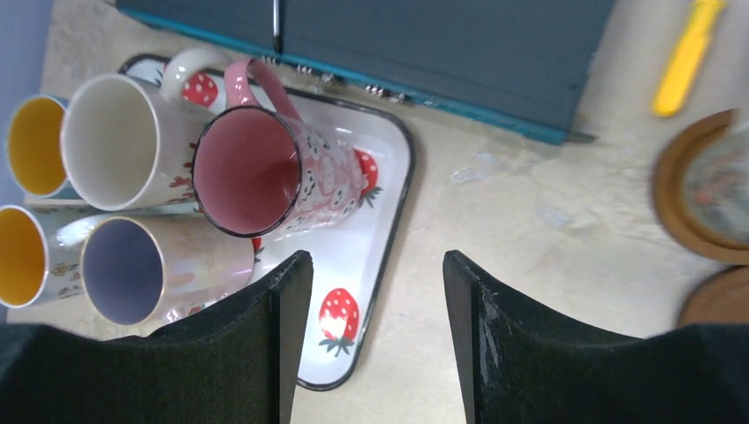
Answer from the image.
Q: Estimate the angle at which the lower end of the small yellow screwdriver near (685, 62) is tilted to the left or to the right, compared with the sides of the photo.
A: 24° to the left
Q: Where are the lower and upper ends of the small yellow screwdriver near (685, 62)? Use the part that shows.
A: (662, 116) and (712, 0)
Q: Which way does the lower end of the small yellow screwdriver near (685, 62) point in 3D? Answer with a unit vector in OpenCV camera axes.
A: [-0.31, 0.94, 0.14]
